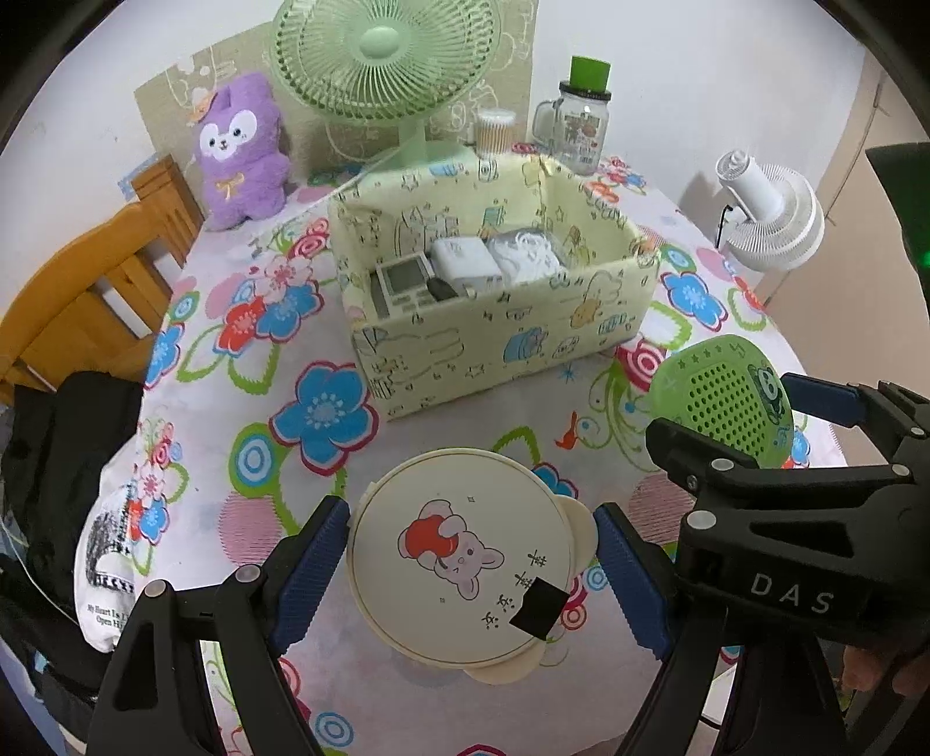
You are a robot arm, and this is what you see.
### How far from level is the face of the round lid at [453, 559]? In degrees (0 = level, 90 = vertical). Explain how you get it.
Normal (right, down, forward): [0.01, -0.47, -0.88]
Up: [0.00, -0.52, -0.85]
Result: 3 degrees

